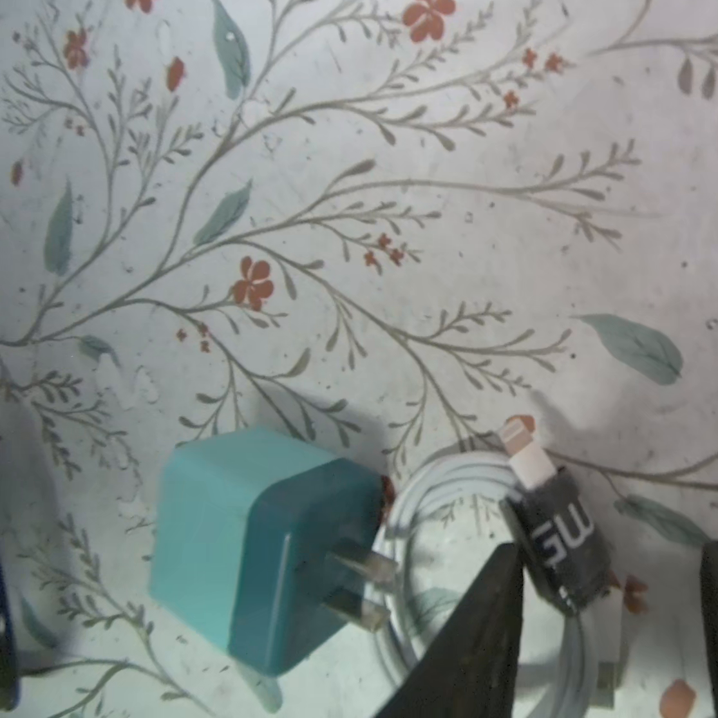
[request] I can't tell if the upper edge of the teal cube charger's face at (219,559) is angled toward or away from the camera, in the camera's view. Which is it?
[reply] toward
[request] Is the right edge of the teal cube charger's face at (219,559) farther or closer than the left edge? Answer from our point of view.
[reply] closer
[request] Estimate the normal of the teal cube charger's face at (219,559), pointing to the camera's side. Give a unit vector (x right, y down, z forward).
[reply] x=-0.70, y=0.07, z=-0.71
